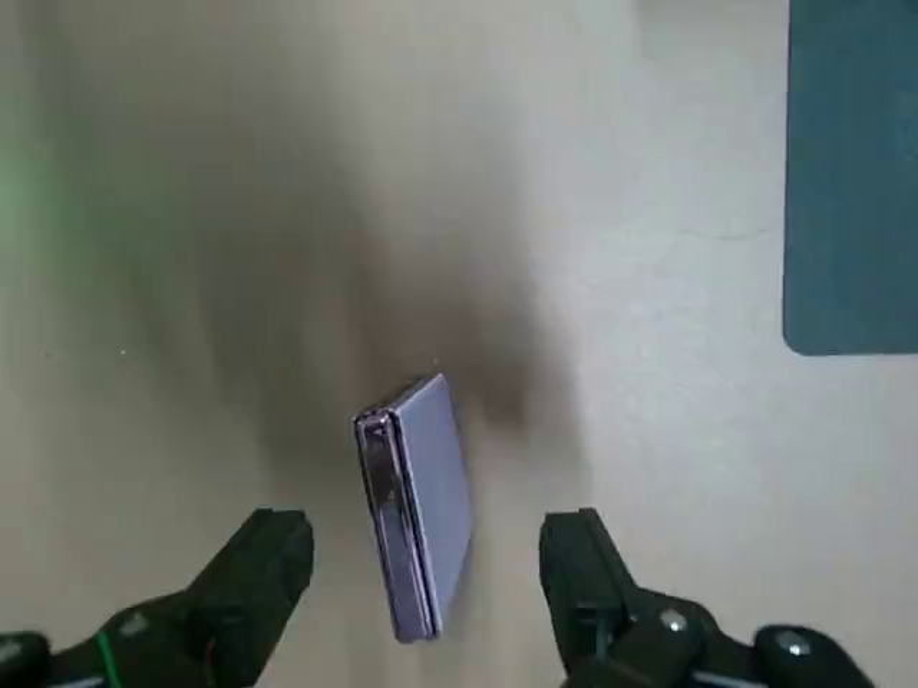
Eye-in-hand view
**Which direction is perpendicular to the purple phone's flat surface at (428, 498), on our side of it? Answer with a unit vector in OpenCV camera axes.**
x=0.97, y=-0.17, z=-0.17

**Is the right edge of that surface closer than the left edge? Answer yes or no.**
No.

